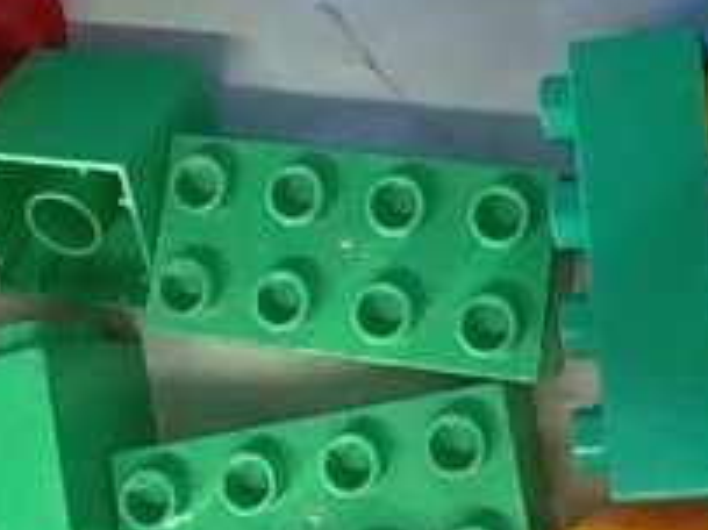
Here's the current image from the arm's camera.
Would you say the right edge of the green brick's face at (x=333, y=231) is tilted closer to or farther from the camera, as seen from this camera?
closer
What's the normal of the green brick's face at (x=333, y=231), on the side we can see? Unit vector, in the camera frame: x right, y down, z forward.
(-0.32, -0.02, -0.95)
